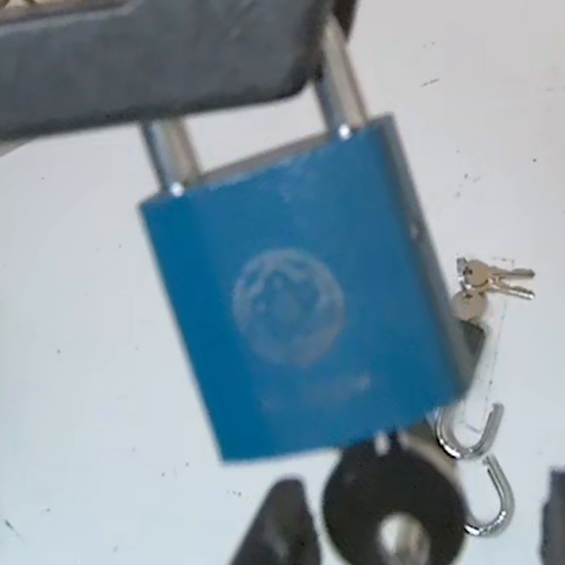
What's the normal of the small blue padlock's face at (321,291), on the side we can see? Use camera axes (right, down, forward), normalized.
(-0.21, 0.33, -0.92)

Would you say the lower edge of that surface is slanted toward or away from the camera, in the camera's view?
away

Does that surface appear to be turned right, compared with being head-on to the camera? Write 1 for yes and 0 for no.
0

